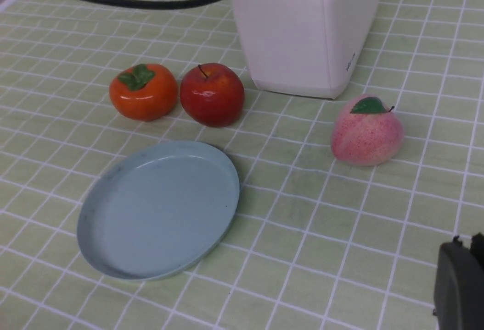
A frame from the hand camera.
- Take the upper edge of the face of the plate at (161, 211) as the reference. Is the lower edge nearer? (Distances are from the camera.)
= Yep.
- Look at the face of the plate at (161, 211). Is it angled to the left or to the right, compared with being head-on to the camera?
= To the left.
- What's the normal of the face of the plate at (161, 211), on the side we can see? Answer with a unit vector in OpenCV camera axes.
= [-0.27, -0.60, -0.75]
